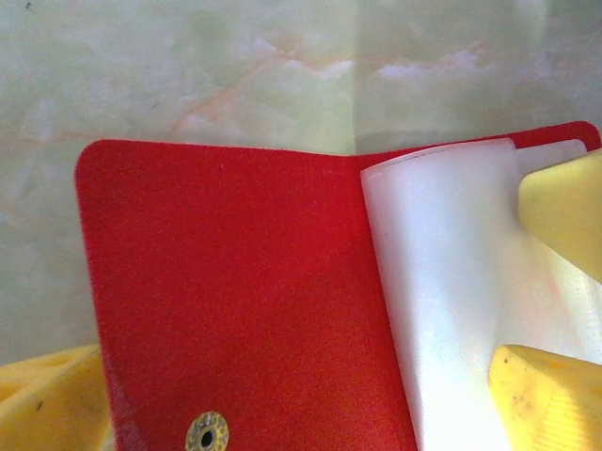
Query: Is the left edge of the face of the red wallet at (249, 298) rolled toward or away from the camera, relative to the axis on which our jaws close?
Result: toward
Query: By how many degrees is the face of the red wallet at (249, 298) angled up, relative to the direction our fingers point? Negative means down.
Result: 37
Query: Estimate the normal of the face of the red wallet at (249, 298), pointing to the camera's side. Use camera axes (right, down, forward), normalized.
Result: x=0.19, y=-0.13, z=-0.97
